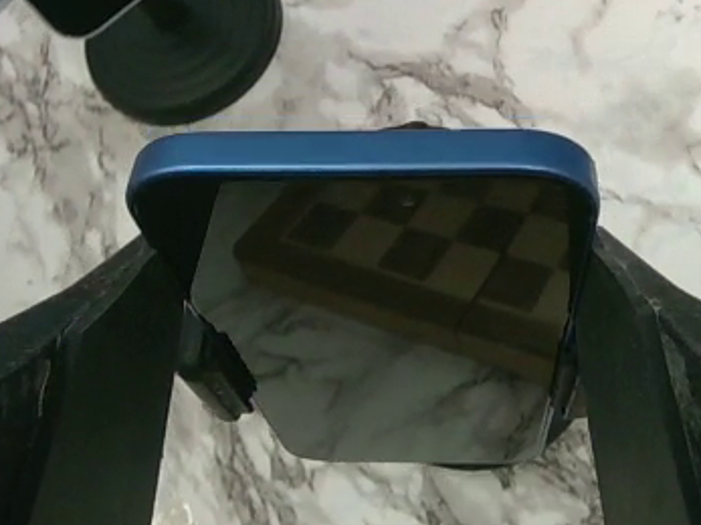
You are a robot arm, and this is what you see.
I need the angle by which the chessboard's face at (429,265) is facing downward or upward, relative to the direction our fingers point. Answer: 3 deg down.
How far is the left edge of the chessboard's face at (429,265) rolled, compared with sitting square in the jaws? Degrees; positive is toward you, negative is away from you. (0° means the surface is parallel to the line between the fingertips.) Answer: -3
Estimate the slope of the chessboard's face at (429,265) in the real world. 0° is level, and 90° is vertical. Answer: 77 deg.
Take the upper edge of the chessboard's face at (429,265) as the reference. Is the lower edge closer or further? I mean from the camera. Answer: Further.
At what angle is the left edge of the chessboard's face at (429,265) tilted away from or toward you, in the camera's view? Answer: 3 deg away.
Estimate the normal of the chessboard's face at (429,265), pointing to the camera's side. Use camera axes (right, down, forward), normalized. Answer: (-0.08, 0.88, -0.47)
